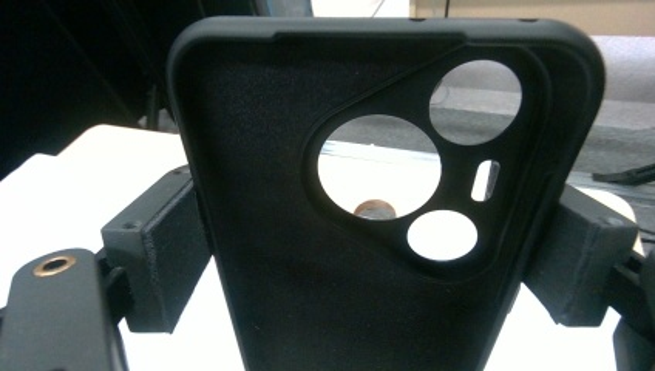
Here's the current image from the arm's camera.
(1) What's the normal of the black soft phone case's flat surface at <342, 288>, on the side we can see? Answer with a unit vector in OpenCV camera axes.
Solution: [-0.07, 0.45, -0.89]
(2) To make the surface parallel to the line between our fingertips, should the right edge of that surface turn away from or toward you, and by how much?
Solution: Turn it away from me by 4°
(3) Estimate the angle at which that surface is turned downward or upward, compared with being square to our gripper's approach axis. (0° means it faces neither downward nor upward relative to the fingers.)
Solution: Down by 10°
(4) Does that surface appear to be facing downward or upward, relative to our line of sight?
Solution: Down
